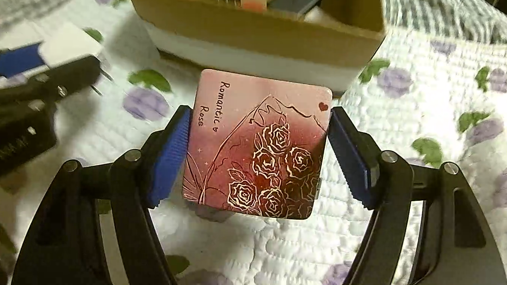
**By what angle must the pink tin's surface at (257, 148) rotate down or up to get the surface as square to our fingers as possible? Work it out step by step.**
Normal (right, down, forward): (-0.02, 0.05, -1.00)
Fingers: (0.03, -0.62, 0.79)
Result: turn it down by 35°

